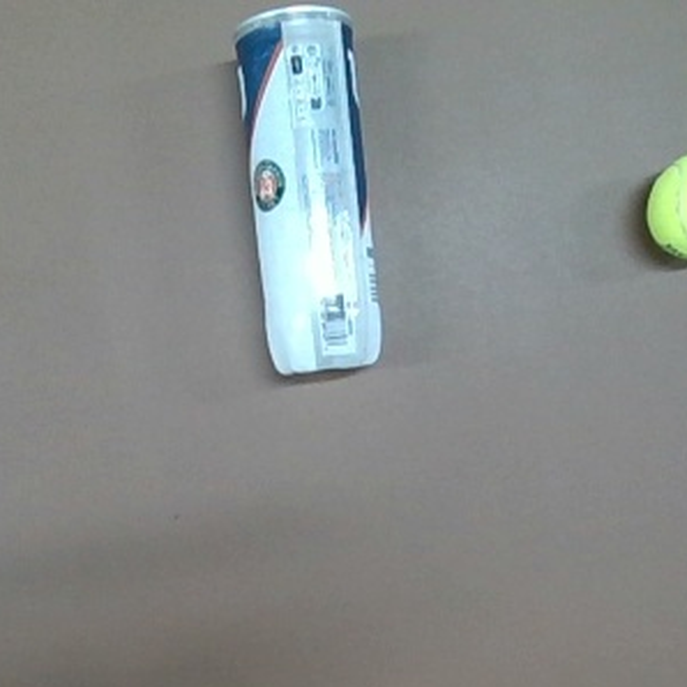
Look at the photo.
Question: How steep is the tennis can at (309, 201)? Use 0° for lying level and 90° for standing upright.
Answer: 0 degrees.

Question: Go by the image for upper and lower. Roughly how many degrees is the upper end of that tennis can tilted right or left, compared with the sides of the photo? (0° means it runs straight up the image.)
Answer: 5 degrees left.

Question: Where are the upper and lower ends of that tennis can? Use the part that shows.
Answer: (290, 6) and (325, 372)

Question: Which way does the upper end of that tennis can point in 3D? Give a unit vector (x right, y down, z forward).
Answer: (-0.09, -1.00, 0.02)

